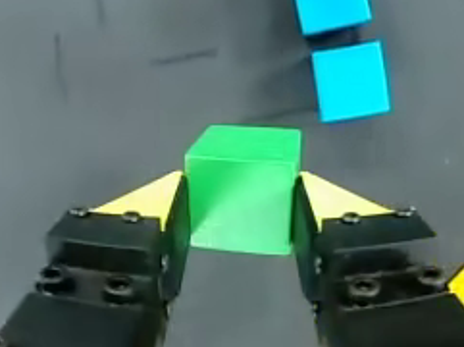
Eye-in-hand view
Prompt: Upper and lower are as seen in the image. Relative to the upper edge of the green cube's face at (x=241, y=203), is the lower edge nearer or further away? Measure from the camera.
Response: further away

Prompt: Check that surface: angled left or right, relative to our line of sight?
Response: left

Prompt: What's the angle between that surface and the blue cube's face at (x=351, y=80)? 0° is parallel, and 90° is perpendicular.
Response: 8°

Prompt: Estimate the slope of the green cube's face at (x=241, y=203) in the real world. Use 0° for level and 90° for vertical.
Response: 7°

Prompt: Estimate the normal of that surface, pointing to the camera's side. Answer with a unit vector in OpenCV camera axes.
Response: x=-0.17, y=0.40, z=-0.90

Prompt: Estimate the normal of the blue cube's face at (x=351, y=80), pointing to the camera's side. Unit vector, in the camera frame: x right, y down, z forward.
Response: x=-0.18, y=0.26, z=-0.95

